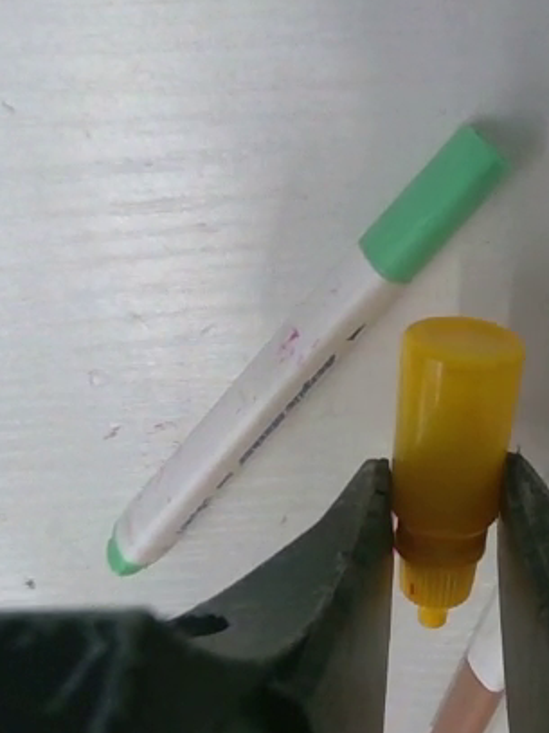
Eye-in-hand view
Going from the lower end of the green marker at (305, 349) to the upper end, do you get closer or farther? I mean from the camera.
closer
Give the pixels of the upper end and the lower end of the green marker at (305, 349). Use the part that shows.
(487, 142) and (113, 570)
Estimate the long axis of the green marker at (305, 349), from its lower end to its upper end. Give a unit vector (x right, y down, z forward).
(0.59, -0.69, -0.42)
